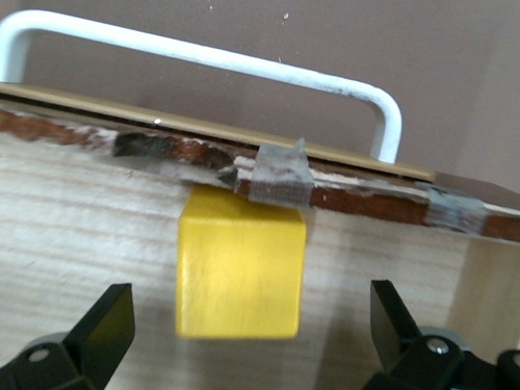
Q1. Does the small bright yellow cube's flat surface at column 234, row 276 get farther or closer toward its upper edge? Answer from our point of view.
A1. Closer.

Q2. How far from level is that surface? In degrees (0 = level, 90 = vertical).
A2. 3°.

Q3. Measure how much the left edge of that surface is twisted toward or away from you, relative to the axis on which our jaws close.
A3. Toward by 3°.

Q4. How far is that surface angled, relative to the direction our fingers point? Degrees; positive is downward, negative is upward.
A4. 2

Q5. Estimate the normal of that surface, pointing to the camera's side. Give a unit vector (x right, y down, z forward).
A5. (0.01, 0.27, -0.96)

